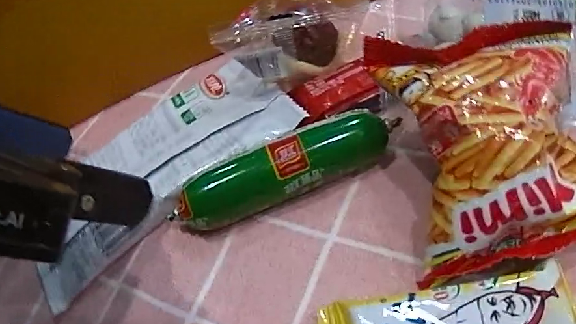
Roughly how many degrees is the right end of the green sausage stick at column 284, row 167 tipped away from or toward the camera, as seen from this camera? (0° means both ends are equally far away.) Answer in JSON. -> {"direction": "away", "degrees": 3}
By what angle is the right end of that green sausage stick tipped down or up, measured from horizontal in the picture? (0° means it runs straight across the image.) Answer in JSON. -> {"direction": "up", "degrees": 24}
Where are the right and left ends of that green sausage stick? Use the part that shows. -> column 399, row 118 and column 172, row 221
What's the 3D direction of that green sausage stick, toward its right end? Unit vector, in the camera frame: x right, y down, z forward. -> [0.92, -0.39, 0.05]
